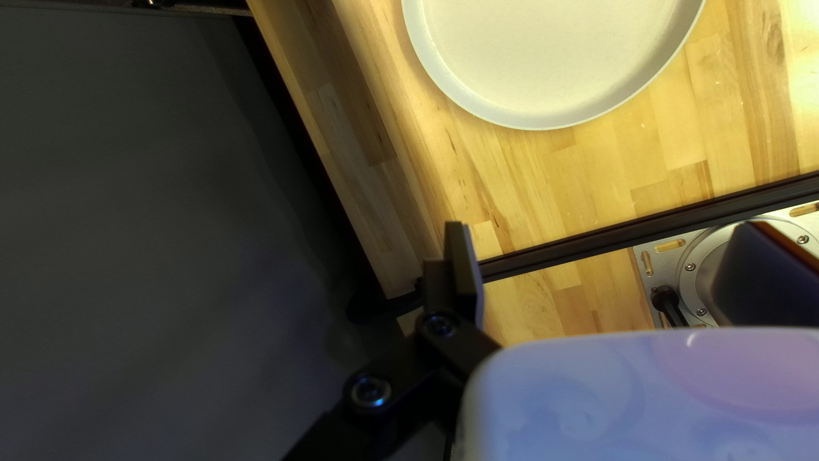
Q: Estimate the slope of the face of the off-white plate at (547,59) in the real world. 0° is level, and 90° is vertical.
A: 1°
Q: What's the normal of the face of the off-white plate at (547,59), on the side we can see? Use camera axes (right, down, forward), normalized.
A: x=-0.20, y=0.39, z=-0.90
